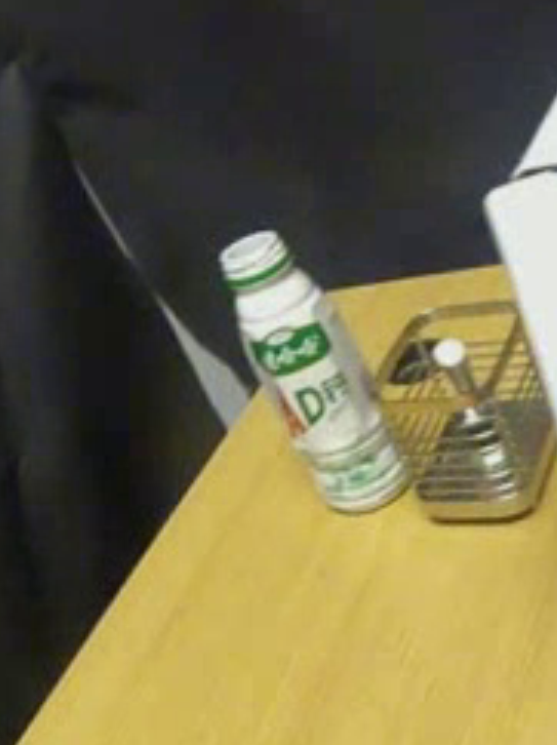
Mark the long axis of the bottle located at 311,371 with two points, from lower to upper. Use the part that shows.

377,507 and 244,236

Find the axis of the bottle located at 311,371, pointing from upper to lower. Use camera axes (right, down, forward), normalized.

(0.38, 0.85, 0.36)

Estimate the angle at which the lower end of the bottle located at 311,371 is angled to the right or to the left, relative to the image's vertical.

26 degrees to the right.

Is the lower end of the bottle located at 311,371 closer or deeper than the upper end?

Deeper.

